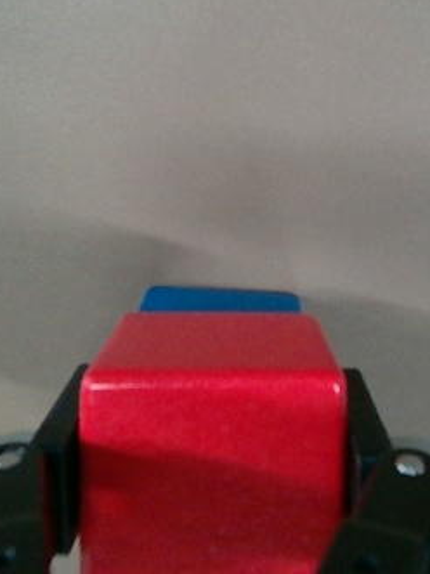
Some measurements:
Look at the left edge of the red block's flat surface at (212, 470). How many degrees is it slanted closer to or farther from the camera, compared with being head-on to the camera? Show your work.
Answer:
Normal (right, down, forward): [-0.01, 0.24, -0.97]
Result: 1° farther from the camera
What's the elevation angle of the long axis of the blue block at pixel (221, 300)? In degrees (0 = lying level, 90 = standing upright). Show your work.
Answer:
Ends: right (300, 302); left (140, 297)
Axis, left to right (right, down, forward): [1.00, 0.04, 0.07]
Up: [-0.06, 0.36, -0.93]
Result: 6°
